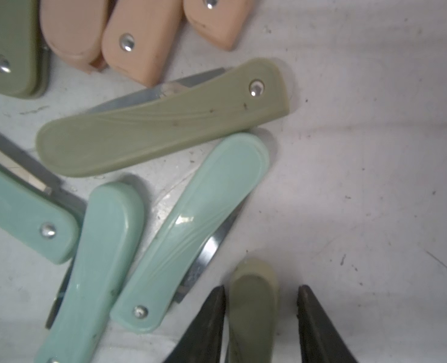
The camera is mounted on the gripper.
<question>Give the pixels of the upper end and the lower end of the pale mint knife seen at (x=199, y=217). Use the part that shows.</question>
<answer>(x=256, y=136) and (x=121, y=325)</answer>
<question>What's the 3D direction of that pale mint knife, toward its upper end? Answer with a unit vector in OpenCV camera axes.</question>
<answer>x=0.59, y=-0.78, z=-0.19</answer>
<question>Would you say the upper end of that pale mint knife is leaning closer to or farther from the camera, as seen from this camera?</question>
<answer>closer</answer>
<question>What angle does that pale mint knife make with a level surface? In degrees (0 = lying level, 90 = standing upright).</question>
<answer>1°</answer>
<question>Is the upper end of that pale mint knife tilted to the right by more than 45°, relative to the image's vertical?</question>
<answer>no</answer>
